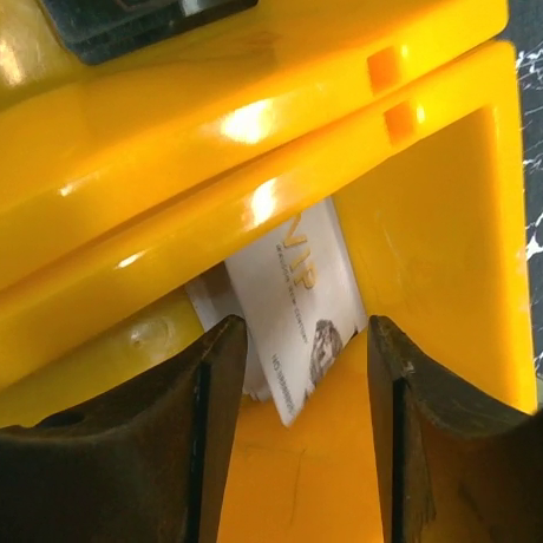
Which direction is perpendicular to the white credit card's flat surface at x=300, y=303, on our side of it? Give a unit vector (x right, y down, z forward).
(0.71, 0.14, -0.69)
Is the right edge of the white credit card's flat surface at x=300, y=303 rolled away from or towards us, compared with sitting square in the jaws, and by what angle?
away from us by 51 degrees
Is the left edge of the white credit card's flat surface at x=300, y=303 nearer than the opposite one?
yes
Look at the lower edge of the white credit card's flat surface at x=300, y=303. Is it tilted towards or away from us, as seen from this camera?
away from us
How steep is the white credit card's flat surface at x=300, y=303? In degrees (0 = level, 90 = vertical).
16 degrees
